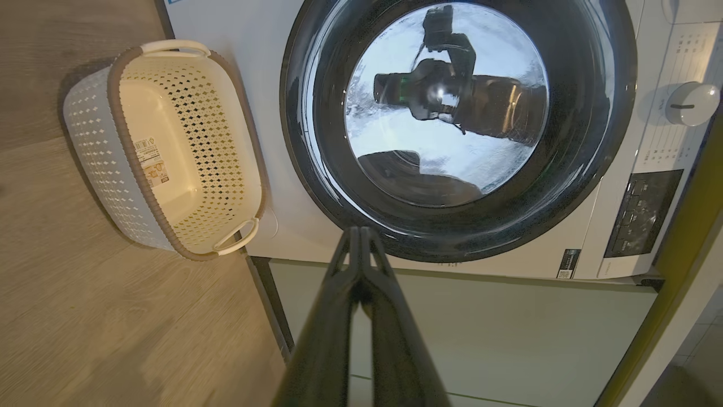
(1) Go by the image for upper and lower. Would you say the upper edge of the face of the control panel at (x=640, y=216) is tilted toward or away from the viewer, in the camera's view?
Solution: Toward the viewer.
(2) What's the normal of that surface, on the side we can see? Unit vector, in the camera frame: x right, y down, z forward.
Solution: x=-0.09, y=0.44, z=-0.89
